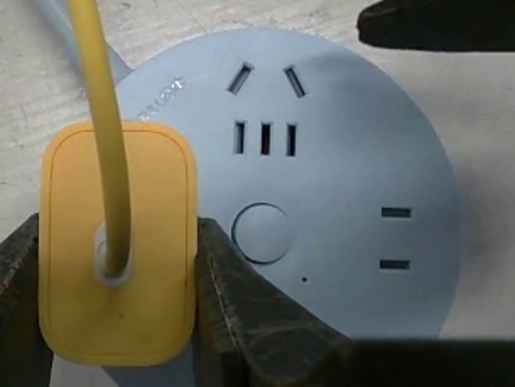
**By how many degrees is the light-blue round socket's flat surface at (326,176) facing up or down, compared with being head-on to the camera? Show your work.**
Normal (right, down, forward): (0.18, 0.00, -0.98)
Result: 2 degrees up

